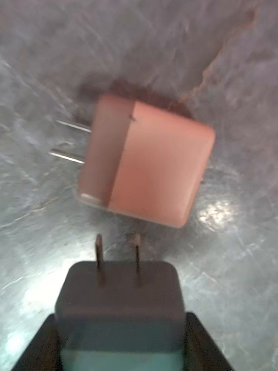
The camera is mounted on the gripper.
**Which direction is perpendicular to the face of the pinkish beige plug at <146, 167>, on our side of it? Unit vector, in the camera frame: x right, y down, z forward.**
[0.05, 0.25, -0.97]

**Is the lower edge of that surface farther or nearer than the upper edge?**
farther

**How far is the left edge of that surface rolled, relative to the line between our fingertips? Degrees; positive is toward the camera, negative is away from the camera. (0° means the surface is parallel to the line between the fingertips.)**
-1

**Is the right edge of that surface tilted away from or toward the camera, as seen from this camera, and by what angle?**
5 degrees away

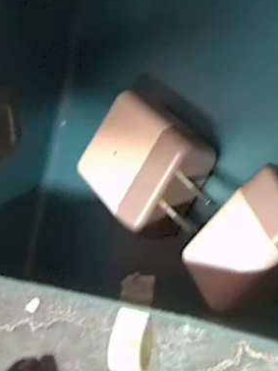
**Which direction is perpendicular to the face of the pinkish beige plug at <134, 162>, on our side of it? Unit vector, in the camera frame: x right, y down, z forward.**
[-0.59, -0.16, -0.79]

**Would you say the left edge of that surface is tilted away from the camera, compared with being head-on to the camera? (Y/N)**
Y

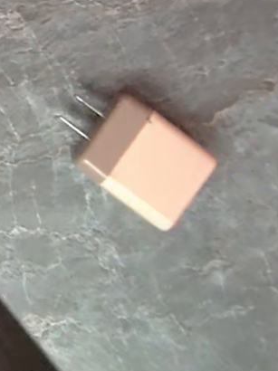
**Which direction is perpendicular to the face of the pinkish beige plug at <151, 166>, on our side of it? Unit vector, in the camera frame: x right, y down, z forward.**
[0.24, 0.05, -0.97]

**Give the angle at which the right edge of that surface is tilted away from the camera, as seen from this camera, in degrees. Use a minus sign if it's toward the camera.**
15

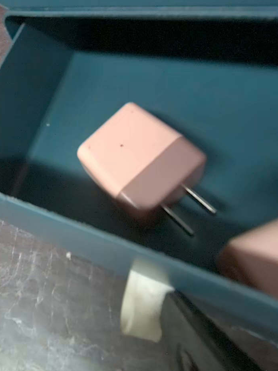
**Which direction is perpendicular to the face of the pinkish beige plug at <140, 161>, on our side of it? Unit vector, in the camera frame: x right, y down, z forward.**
[0.00, -0.31, -0.95]

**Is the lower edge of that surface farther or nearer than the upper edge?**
nearer

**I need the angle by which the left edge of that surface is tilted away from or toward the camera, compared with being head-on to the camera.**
0 degrees

